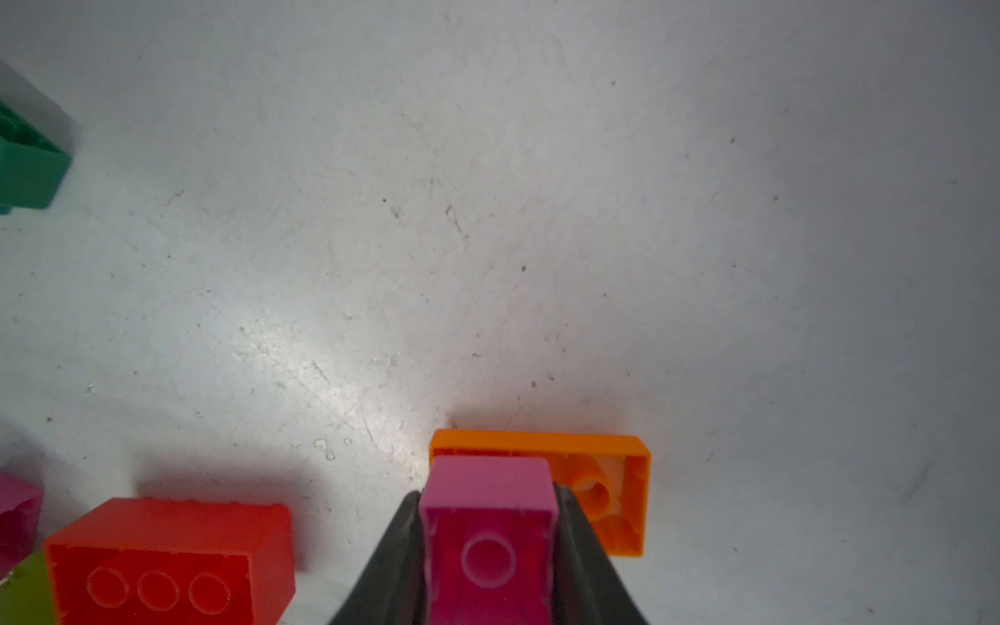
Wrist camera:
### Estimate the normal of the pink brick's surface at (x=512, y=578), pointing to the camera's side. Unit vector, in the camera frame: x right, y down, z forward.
x=0.05, y=0.03, z=-1.00

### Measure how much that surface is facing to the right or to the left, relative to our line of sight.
5° to the right.

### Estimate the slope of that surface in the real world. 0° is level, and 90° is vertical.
7°.

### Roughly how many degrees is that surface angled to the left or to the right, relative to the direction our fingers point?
1° to the right.

